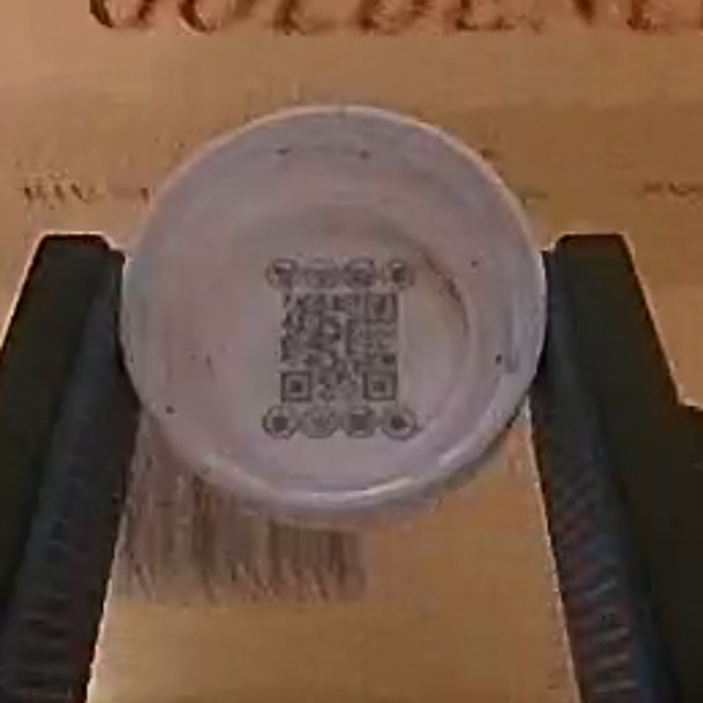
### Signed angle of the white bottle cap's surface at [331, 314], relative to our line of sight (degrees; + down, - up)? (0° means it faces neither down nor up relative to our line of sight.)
-13

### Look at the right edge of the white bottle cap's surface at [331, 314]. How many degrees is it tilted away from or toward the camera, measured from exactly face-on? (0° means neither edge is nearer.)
2 degrees away

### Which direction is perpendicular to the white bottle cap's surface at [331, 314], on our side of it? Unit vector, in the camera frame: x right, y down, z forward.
(0.05, -0.20, -0.98)

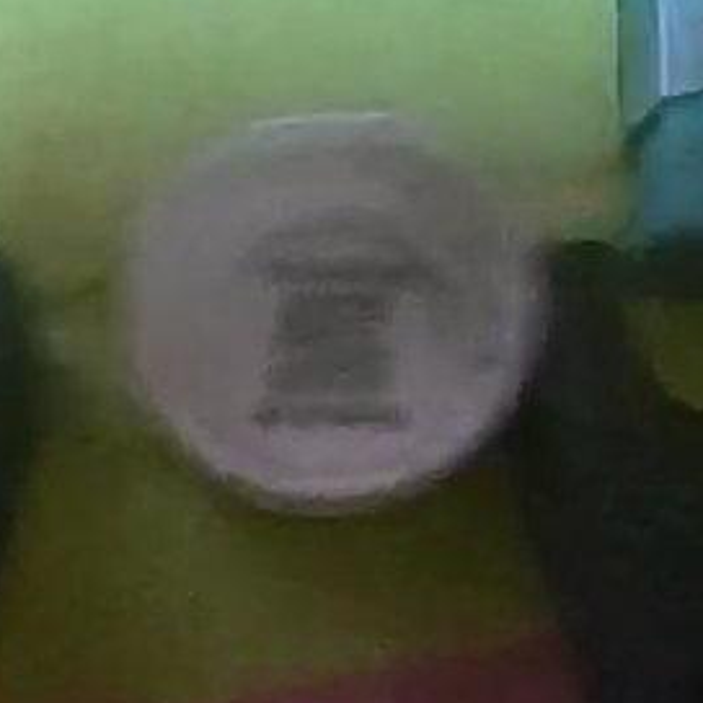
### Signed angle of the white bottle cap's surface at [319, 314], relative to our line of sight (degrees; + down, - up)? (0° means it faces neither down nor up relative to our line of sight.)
-16

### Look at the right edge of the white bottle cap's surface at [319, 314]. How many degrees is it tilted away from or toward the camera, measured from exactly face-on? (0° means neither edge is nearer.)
3 degrees toward

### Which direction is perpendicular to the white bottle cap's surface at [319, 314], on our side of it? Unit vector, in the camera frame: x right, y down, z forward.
(-0.03, -0.25, -0.97)

